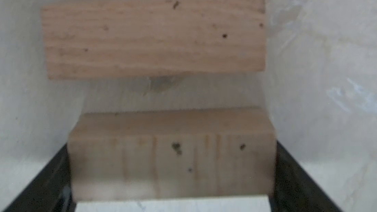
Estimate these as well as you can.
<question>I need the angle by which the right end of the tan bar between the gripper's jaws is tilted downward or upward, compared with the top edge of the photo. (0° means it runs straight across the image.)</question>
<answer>0°</answer>
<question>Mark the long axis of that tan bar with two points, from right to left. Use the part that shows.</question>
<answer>(279, 158) and (64, 159)</answer>
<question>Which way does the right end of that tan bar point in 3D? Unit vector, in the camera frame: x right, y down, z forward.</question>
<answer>x=1.00, y=-0.02, z=0.02</answer>
